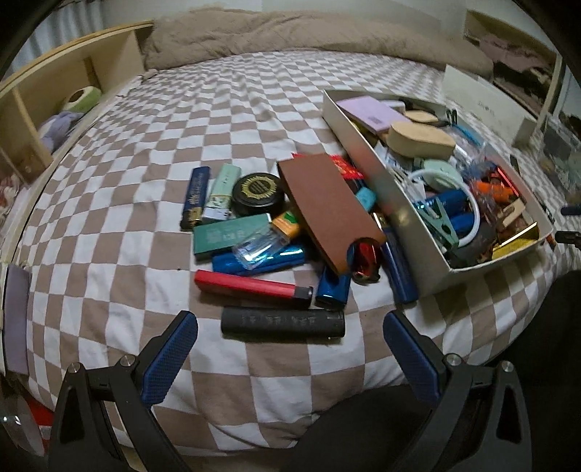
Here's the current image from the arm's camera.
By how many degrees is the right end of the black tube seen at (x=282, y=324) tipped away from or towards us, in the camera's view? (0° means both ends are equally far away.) away from us by 1°
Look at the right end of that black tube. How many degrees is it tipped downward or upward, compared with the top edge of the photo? downward by 1°
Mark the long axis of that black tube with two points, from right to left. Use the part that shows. (x=345, y=323) and (x=220, y=321)
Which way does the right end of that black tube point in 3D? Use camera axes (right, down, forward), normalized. [1.00, 0.03, 0.03]
